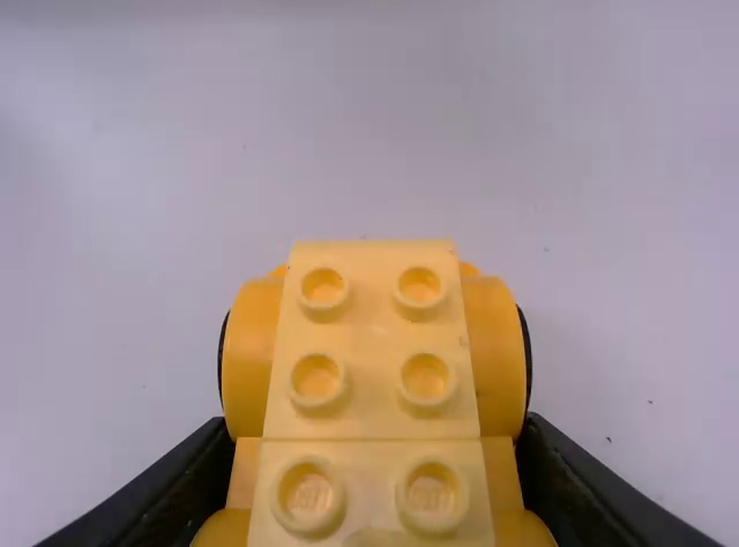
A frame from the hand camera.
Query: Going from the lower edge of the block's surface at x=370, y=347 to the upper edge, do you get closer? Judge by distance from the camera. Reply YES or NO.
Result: NO
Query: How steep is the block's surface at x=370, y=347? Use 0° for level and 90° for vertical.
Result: 1 degree
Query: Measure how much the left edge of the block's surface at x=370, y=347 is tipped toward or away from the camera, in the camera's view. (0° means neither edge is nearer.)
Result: away from the camera by 2 degrees
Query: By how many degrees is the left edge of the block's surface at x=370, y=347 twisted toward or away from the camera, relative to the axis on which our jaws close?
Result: away from the camera by 1 degree
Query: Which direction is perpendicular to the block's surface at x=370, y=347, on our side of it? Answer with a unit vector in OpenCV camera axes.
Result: (-0.03, -0.57, -0.82)
